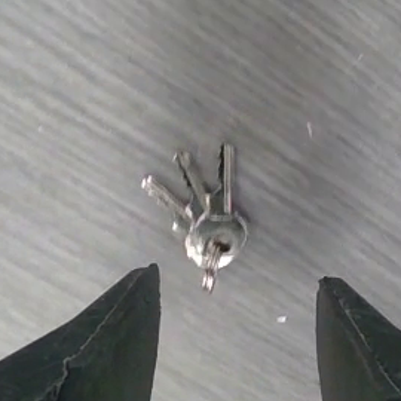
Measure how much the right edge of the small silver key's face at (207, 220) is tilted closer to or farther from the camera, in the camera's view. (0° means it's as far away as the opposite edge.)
7 deg closer to the camera
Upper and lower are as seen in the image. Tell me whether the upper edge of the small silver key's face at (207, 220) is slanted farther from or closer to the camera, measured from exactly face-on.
closer to the camera
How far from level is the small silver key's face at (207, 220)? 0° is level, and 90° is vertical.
1 deg
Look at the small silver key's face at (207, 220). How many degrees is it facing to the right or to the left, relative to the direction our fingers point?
3 deg to the left
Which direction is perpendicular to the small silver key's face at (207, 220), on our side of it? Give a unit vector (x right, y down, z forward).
x=-0.11, y=0.44, z=-0.89
